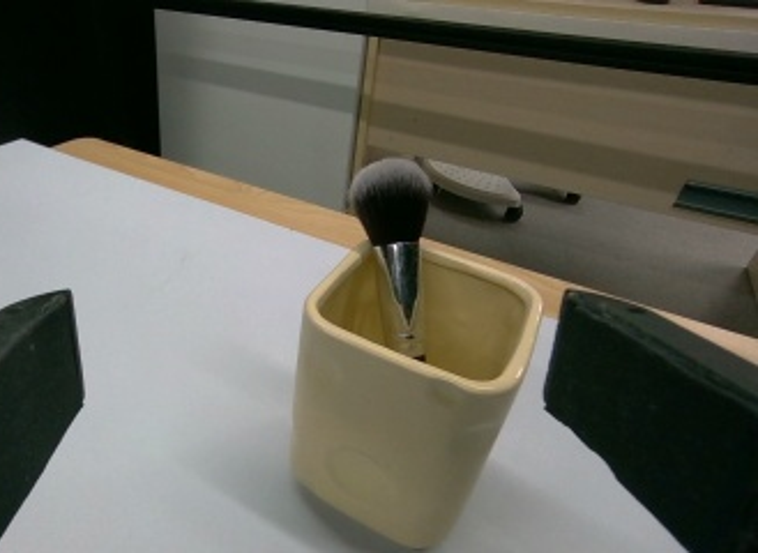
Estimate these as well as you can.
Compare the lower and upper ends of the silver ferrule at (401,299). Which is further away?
Lower
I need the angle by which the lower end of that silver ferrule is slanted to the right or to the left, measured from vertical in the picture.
1° right
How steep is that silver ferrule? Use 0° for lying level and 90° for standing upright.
64°
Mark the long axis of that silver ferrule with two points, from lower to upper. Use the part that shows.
(402,356) and (400,242)
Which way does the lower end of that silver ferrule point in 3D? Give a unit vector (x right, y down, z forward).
[0.02, 0.99, 0.15]
